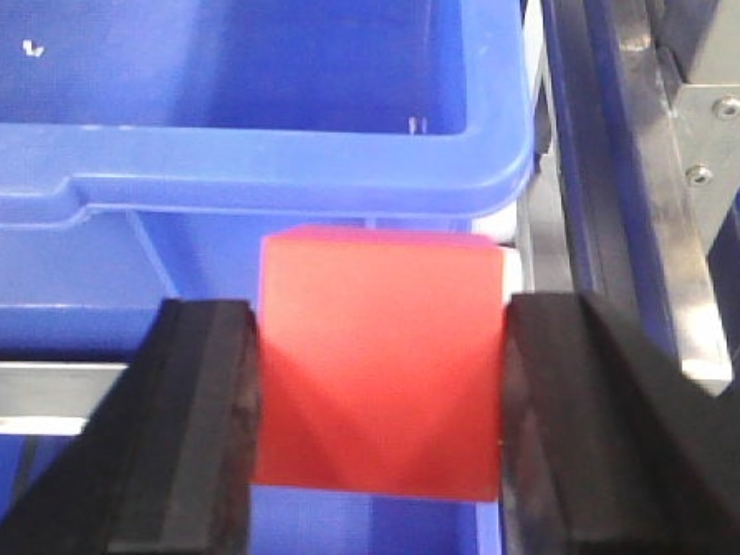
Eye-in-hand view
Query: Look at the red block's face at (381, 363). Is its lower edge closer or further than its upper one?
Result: further
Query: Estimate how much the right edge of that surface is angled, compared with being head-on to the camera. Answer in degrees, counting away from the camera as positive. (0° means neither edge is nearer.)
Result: -3
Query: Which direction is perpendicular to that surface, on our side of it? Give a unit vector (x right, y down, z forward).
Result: (-0.06, 0.18, -0.98)
